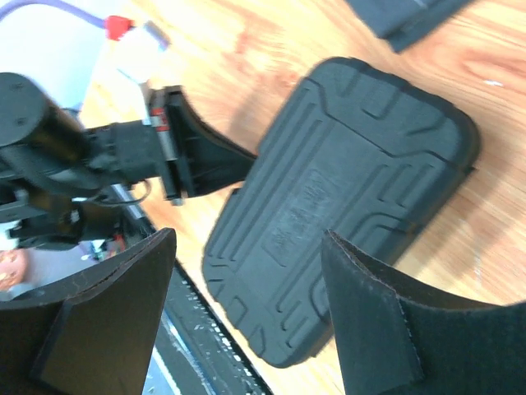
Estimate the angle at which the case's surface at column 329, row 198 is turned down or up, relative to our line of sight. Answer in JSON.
{"direction": "up", "degrees": 3}
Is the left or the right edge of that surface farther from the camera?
left
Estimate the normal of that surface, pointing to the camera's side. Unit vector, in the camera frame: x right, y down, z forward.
x=-0.58, y=-0.04, z=-0.81
